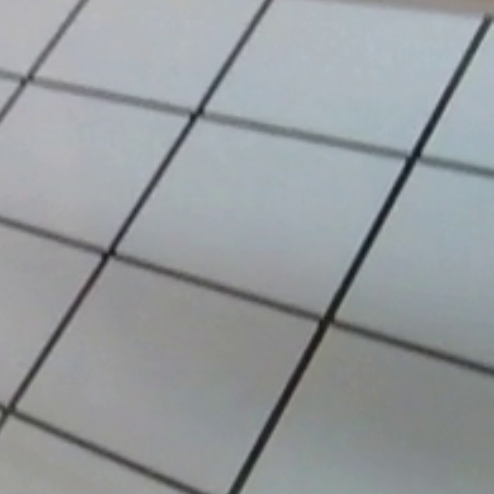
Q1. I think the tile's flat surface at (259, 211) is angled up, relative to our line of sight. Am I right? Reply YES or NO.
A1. YES

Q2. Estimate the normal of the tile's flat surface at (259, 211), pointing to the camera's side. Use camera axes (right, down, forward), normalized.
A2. [-0.01, -0.61, -0.80]

